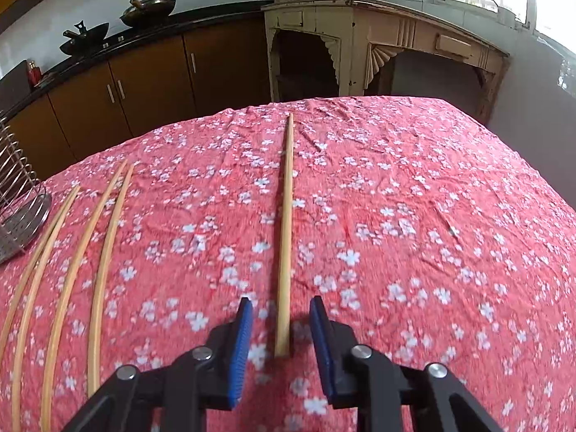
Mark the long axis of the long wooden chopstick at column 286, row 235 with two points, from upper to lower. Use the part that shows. column 290, row 112 and column 281, row 357
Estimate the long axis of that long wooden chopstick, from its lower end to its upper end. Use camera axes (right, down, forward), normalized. [0.02, -0.71, 0.70]
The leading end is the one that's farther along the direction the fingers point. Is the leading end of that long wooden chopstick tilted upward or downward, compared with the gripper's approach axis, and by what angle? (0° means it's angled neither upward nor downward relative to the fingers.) 37° up
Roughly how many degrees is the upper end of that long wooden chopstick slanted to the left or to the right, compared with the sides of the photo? 2° right
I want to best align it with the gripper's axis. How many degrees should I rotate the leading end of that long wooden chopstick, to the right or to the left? Turn it 3° left
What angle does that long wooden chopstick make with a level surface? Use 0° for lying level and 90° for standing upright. 0°
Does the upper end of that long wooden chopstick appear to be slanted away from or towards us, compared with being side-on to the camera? Away
